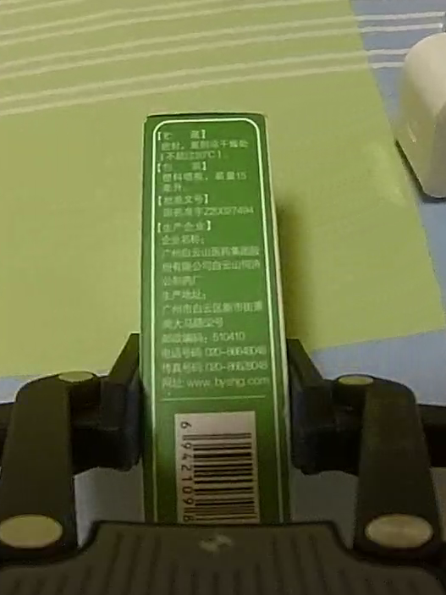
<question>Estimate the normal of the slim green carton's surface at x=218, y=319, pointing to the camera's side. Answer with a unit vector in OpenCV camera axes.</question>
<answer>x=0.03, y=-0.30, z=-0.96</answer>
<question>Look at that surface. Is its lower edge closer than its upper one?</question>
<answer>Yes.</answer>
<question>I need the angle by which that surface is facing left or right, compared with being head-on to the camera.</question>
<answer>Right by 1°.</answer>
